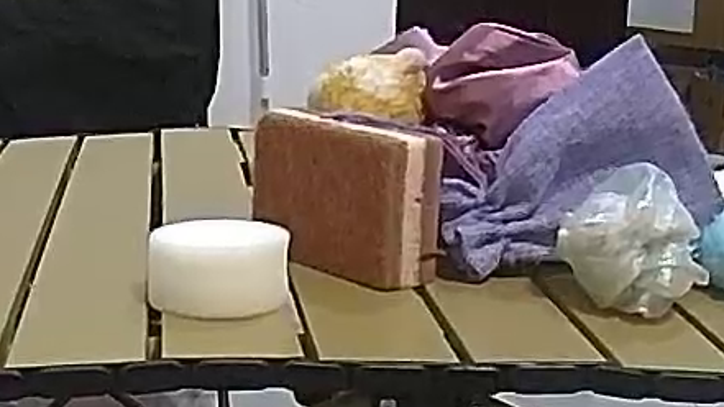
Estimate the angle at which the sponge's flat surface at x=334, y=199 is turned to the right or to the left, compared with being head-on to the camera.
47° left
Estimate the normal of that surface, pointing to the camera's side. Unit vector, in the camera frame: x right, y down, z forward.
(-0.71, 0.09, -0.70)
